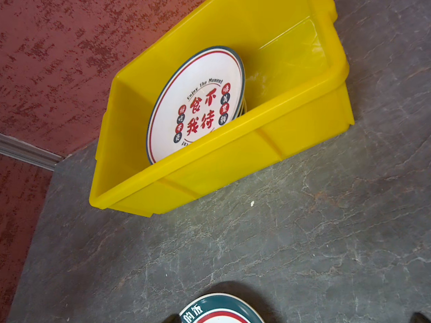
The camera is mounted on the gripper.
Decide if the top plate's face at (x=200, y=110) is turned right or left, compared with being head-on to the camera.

left

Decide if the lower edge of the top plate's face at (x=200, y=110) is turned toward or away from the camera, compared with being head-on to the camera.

toward

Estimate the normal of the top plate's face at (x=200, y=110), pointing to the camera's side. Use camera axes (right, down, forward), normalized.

[-0.68, -0.37, -0.63]

